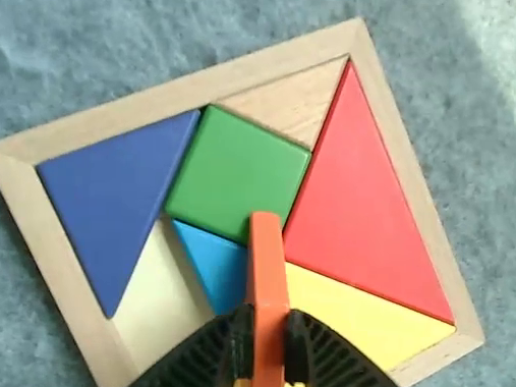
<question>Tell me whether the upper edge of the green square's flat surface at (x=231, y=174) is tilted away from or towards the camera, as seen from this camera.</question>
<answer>Away</answer>
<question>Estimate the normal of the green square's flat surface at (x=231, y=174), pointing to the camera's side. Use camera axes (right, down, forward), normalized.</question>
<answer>[0.18, -0.12, -0.98]</answer>
